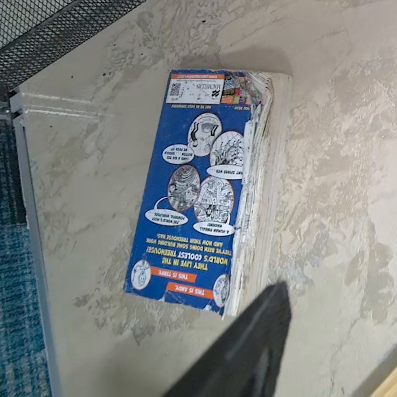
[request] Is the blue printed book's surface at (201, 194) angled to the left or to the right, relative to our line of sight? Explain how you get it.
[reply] Normal (right, down, forward): [-0.71, 0.01, -0.70]
Result: Left.
